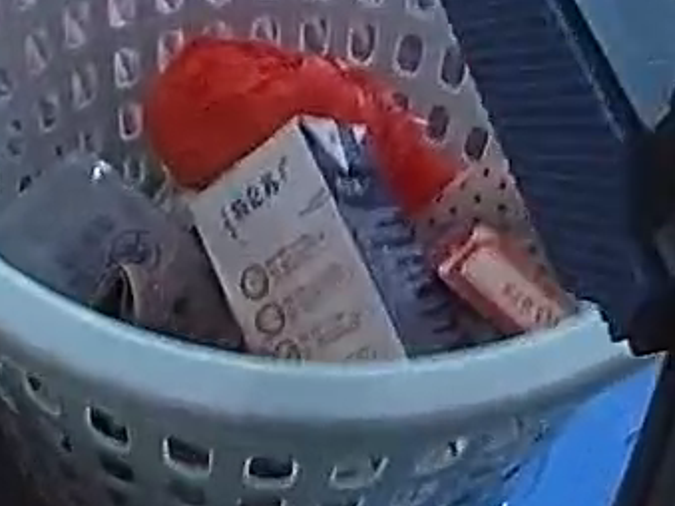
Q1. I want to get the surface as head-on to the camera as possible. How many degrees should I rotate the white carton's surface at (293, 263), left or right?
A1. Turn it 34 deg right.

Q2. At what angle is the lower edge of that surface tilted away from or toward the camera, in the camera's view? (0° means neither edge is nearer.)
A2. 1 deg away from the camera.

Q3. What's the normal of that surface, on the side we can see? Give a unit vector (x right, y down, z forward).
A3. (-0.53, 0.01, -0.85)

